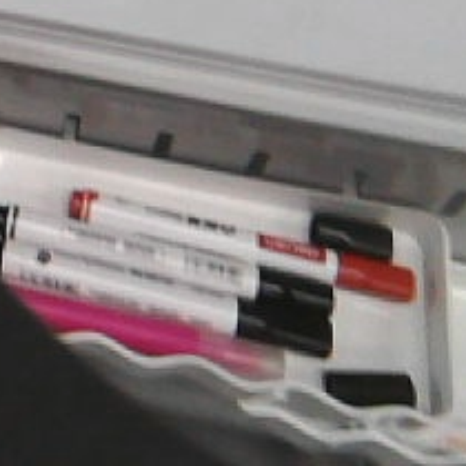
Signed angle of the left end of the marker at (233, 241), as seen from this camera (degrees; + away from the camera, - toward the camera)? -7
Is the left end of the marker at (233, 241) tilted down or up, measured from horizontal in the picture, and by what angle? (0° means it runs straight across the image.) Up by 14°.
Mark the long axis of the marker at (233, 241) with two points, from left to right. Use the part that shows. (69, 200) and (416, 287)
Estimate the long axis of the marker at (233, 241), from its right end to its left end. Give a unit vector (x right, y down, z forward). [-0.97, -0.20, -0.11]
